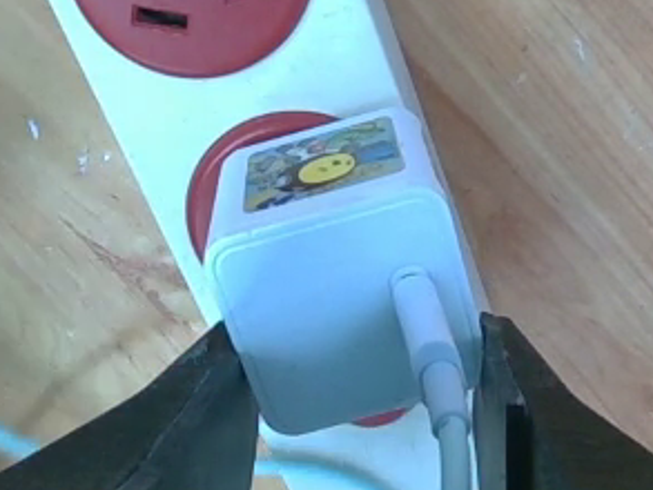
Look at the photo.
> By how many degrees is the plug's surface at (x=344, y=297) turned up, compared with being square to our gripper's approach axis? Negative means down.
28
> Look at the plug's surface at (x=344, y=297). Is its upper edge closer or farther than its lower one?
closer
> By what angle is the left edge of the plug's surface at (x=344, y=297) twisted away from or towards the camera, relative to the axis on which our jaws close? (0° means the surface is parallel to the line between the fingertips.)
9° towards the camera
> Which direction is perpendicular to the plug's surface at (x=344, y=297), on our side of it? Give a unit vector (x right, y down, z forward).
x=0.07, y=0.40, z=-0.91
